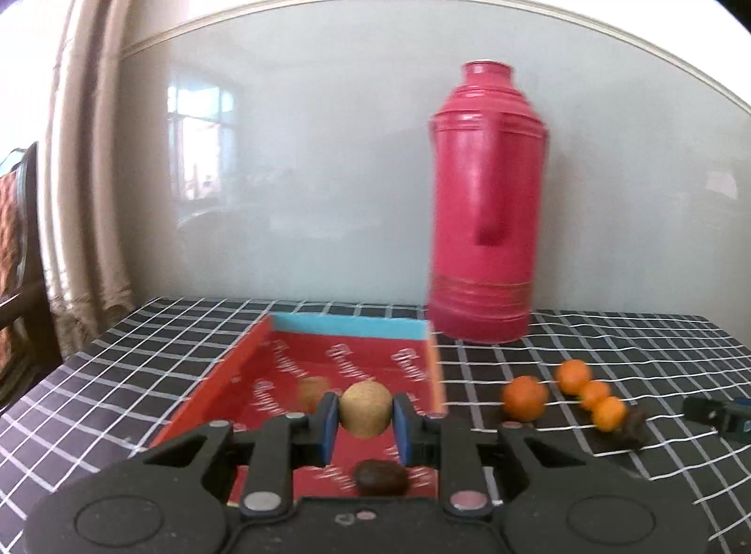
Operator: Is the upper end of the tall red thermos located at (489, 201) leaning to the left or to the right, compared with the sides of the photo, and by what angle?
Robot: 2 degrees right
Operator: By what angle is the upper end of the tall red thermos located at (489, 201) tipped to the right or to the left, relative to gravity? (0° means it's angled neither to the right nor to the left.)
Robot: 1 degree left
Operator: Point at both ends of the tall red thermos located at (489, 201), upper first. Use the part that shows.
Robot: (487, 60) and (476, 343)
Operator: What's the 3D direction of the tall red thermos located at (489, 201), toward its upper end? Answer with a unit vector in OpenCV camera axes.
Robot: x=-0.01, y=-0.96, z=-0.29
